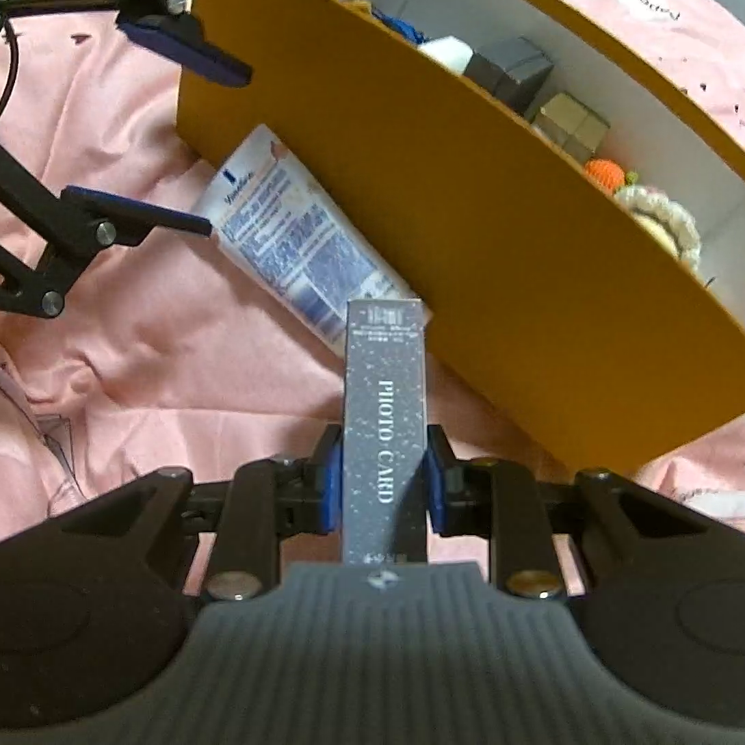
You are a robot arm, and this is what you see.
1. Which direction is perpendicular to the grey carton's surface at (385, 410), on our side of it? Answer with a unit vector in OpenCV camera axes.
(0.00, -0.54, -0.84)
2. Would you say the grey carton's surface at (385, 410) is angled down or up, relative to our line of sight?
up
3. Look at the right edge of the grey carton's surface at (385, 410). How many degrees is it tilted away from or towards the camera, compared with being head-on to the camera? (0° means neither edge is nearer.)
1° away from the camera
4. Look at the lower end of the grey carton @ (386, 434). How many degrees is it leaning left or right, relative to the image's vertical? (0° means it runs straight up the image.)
1° left
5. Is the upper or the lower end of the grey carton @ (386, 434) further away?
the upper end
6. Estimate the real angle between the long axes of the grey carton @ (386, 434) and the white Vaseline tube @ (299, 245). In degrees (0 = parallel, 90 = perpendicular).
62°
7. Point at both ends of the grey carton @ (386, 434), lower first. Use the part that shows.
(383, 568) and (389, 298)
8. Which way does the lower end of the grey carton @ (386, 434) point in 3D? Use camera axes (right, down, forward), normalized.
(-0.04, 0.85, -0.53)
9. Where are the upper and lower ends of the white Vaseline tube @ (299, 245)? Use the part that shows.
(218, 161) and (381, 329)
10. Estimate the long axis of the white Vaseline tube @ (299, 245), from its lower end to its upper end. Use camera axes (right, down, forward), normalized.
(-0.69, -0.70, -0.18)
